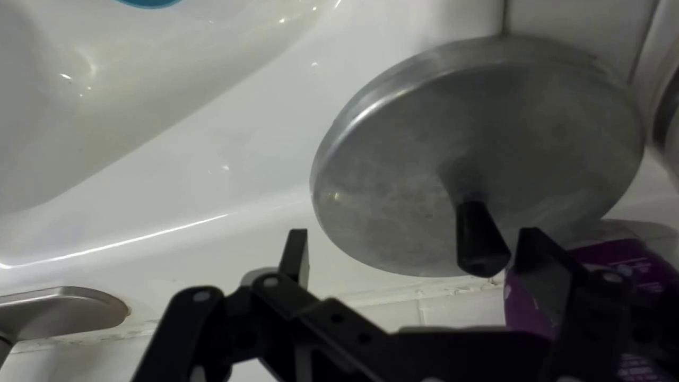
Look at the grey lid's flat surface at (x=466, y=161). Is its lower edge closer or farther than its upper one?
Farther
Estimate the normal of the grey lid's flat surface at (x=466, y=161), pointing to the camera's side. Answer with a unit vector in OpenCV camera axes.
x=0.01, y=0.73, z=-0.68
